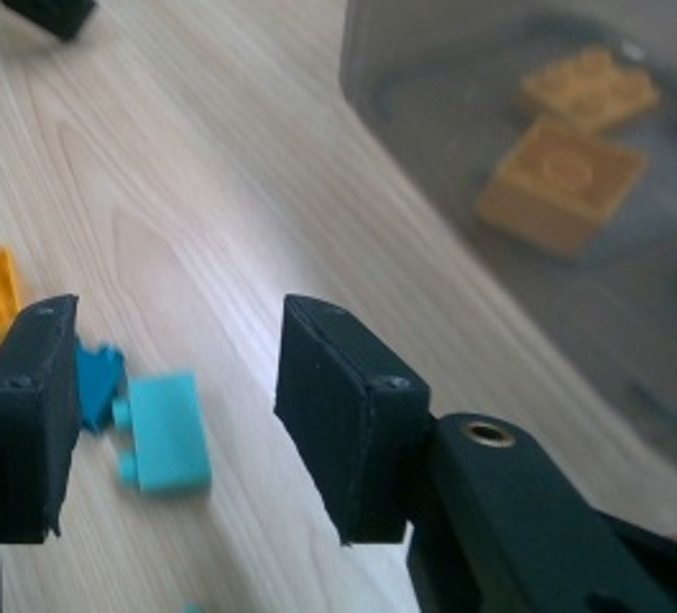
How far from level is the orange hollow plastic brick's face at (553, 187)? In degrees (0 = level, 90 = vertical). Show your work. Normal (right, down, forward): (-0.85, 0.41, -0.34)
Up: (0.19, -0.52, -0.83)
Result: 85 degrees.
